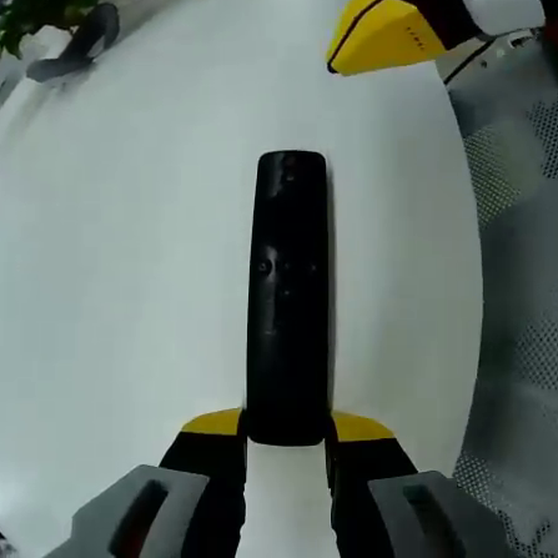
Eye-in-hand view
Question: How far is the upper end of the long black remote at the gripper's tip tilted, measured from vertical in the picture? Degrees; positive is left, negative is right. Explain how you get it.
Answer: Ends: upper (291, 151); lower (284, 445)
Result: -1

